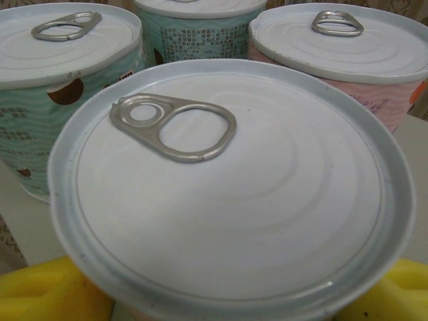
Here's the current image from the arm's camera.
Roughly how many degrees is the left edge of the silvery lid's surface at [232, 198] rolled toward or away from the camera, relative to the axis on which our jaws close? toward by 3°
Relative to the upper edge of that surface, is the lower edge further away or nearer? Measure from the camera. nearer
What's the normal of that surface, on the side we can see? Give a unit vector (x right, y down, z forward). x=0.03, y=-0.67, z=-0.74
